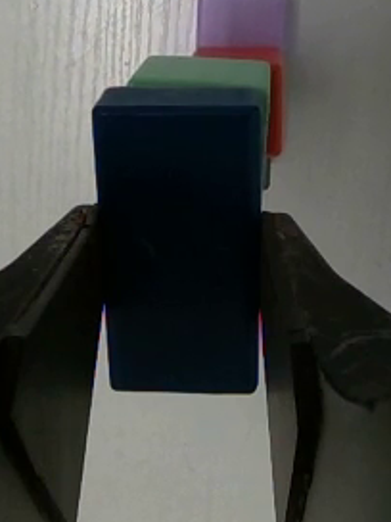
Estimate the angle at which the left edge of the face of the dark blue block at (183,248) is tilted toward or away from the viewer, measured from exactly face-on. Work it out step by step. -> Normal (right, down, forward): (-0.06, 0.47, -0.88)
Result: 5° away from the viewer
